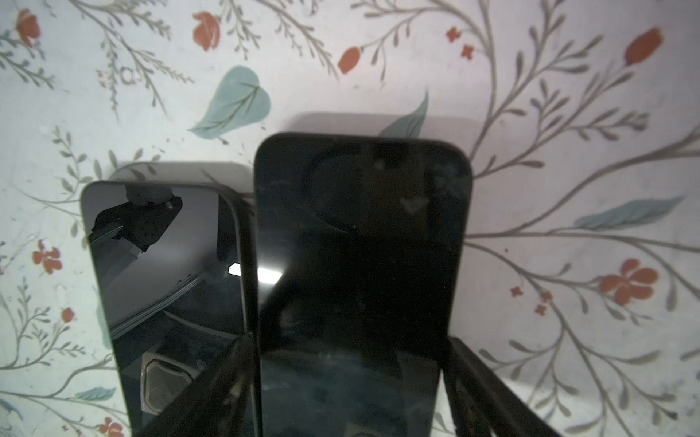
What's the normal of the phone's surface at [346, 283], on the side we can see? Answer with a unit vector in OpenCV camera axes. (-0.14, 0.25, -0.96)
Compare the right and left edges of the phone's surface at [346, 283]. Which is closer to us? the right edge
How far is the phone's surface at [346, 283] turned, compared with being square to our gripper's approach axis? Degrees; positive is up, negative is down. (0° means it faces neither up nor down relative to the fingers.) 14
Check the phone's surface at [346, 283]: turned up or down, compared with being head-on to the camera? down
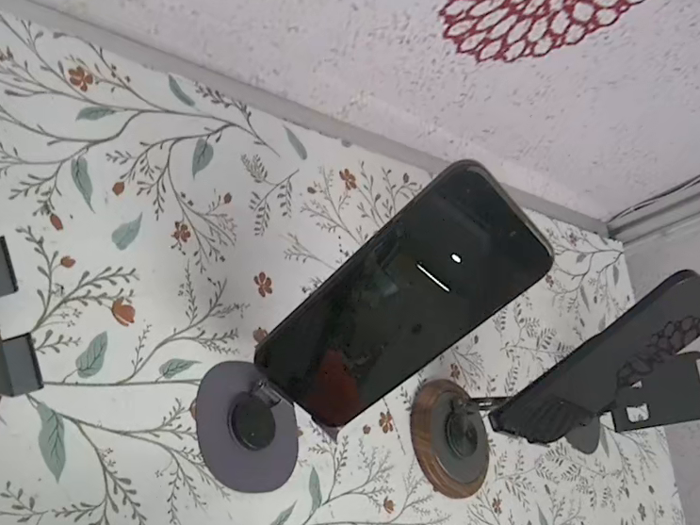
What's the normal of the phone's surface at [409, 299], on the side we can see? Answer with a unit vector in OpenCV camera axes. (0.05, 0.46, -0.89)
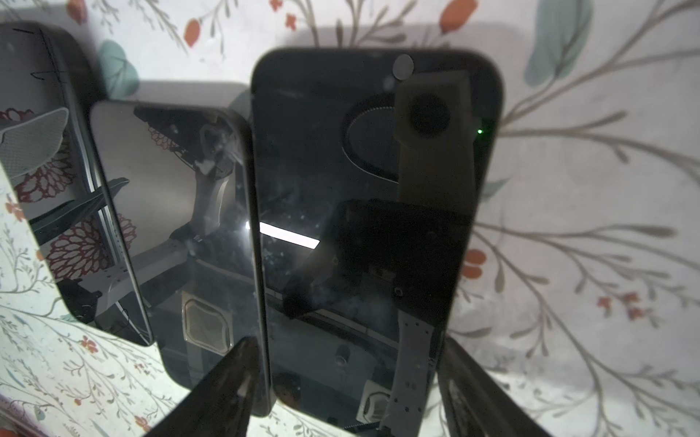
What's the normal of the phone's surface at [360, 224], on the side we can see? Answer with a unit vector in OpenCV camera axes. (-0.26, 0.36, -0.90)
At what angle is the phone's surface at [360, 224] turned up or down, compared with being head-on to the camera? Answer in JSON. {"direction": "down", "degrees": 23}
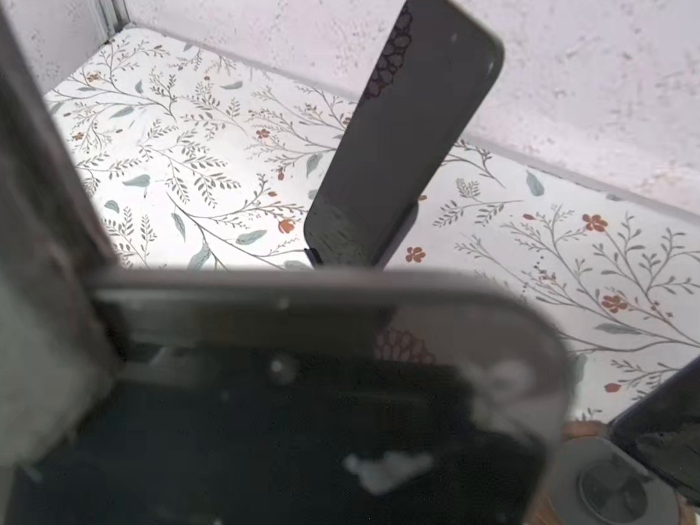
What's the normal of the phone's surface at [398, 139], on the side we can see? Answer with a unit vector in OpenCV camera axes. (-0.78, 0.00, -0.62)
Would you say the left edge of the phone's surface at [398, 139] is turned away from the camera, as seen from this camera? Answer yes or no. yes
